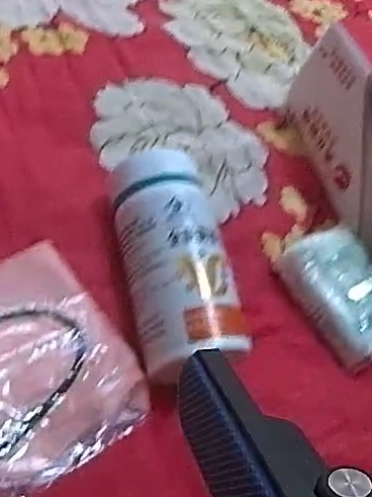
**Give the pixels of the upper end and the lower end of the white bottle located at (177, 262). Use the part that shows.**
(148, 150) and (203, 375)

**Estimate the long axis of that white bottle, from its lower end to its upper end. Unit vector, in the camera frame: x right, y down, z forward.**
x=-0.23, y=-0.87, z=0.43

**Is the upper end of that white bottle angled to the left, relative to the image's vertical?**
yes

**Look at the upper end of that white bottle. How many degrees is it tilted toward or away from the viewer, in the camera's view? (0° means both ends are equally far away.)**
25 degrees away

